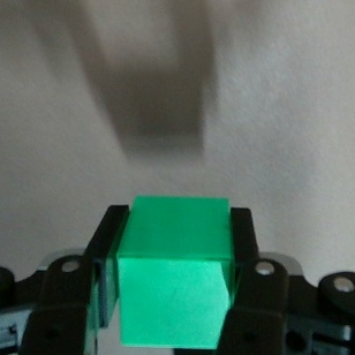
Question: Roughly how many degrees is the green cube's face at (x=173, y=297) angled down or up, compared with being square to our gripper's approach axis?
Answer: Down by 5 deg.

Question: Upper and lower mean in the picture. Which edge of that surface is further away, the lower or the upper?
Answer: The lower edge.

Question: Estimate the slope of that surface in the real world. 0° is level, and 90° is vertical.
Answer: 18 deg.

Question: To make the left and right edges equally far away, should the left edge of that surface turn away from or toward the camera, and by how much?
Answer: Turn it toward the camera by 4 deg.

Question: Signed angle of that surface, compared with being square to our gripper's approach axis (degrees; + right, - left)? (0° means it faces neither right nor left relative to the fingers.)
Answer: 0

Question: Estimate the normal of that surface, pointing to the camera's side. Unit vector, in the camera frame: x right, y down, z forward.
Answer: (-0.06, 0.38, -0.92)

